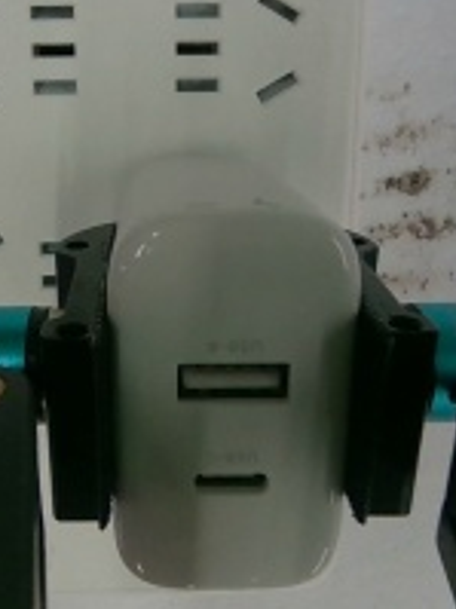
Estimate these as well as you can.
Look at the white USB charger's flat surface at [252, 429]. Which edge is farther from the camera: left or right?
The right edge
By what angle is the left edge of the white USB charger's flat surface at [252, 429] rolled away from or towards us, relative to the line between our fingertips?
Towards us by 1°
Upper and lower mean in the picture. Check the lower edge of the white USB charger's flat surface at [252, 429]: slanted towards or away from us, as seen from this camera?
Away from us
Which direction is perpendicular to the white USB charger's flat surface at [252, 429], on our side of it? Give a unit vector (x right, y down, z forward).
x=0.14, y=0.33, z=-0.93
